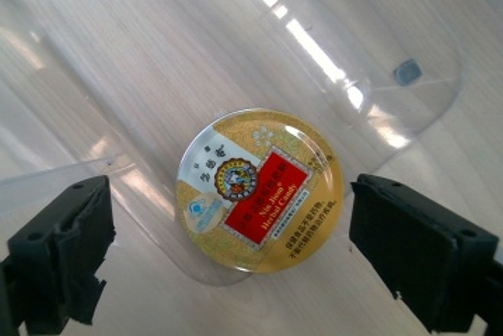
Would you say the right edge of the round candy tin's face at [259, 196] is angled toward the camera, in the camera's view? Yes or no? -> no
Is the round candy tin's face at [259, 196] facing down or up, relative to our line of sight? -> down
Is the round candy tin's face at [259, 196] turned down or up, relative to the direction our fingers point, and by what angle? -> up by 12 degrees
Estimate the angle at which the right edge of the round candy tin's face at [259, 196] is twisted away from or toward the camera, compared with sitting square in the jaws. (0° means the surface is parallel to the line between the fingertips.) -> toward by 2 degrees
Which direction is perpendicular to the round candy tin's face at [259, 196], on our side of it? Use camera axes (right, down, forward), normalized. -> (0.12, 0.11, -0.99)
